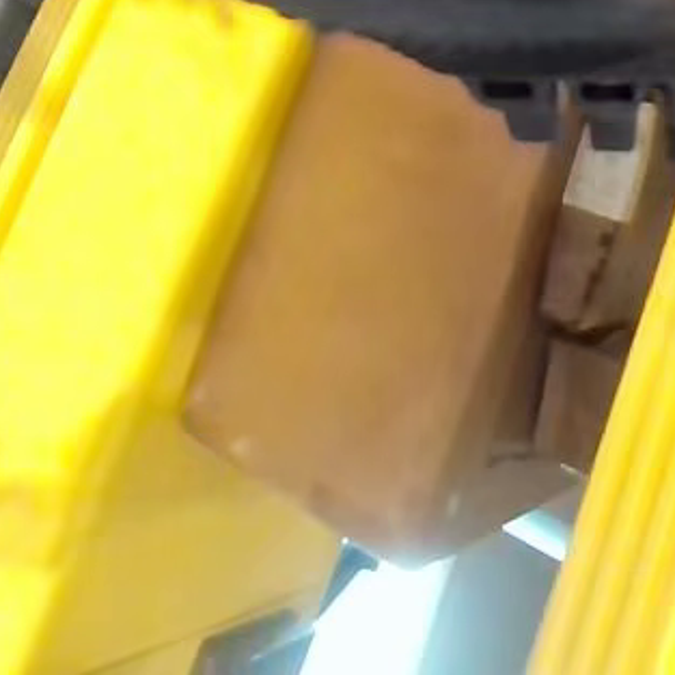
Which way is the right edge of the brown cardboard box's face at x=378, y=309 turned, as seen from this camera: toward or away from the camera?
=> Toward the camera
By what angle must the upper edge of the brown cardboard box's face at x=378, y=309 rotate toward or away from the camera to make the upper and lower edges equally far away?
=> Turn it 3° away from the camera
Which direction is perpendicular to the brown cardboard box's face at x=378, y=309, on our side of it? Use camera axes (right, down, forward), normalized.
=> [-0.72, 0.07, -0.69]
